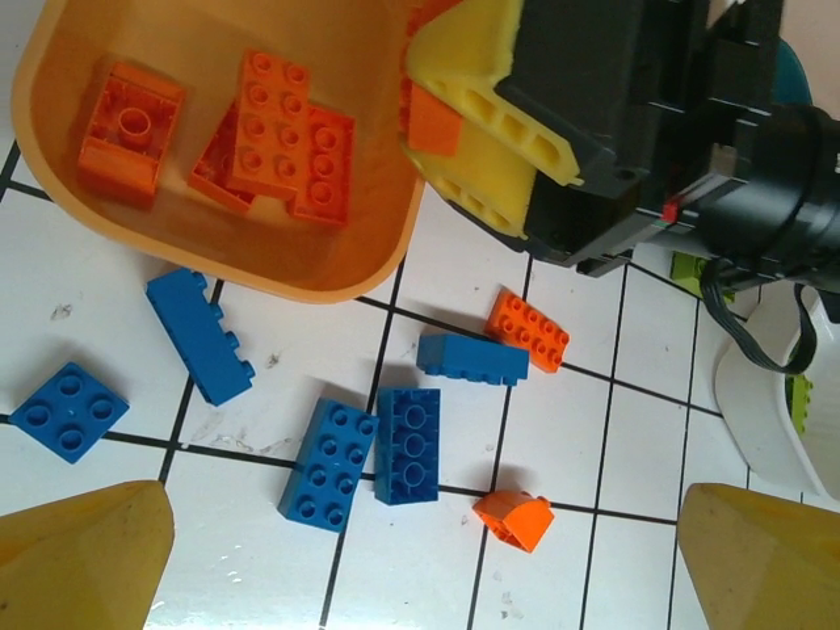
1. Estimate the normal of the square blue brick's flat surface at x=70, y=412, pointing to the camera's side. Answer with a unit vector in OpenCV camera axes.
x=0.51, y=-0.12, z=-0.85
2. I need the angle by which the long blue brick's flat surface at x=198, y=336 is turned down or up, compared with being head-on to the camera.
Up by 3°.
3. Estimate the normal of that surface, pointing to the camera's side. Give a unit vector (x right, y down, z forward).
x=0.44, y=-0.08, z=-0.89
